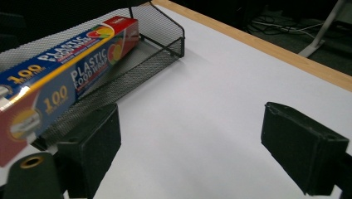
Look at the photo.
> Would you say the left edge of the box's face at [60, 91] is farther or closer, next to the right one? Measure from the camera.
Closer.
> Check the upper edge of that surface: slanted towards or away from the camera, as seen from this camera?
Towards the camera.
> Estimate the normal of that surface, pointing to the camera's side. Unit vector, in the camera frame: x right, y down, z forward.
x=0.96, y=0.21, z=-0.16
